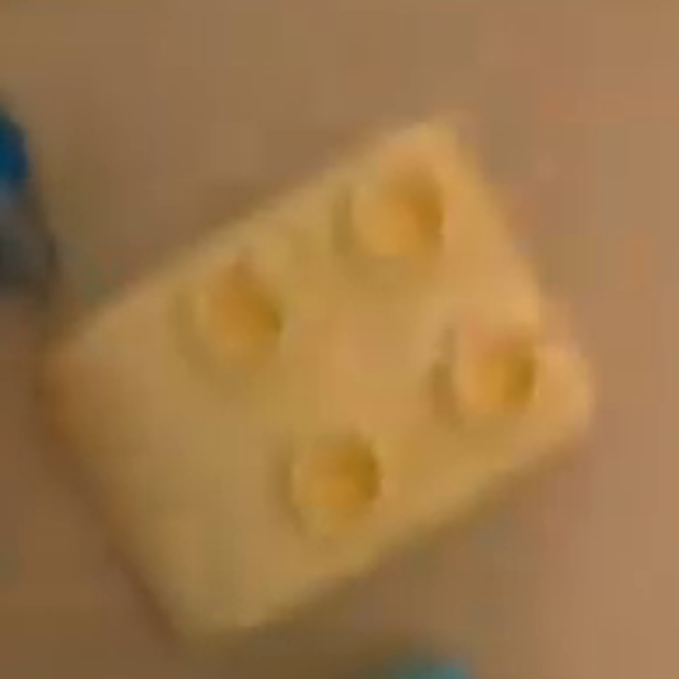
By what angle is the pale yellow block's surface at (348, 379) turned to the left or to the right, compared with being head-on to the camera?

left by 6°

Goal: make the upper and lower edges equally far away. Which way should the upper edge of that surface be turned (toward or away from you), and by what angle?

turn it toward me by 8°

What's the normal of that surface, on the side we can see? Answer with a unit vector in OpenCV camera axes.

(-0.12, -0.17, -0.98)

